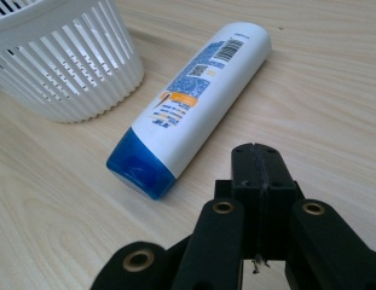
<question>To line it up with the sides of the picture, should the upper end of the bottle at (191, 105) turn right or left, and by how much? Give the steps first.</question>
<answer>Ends: upper (257, 23); lower (127, 185)
Result: turn it left by 39 deg</answer>
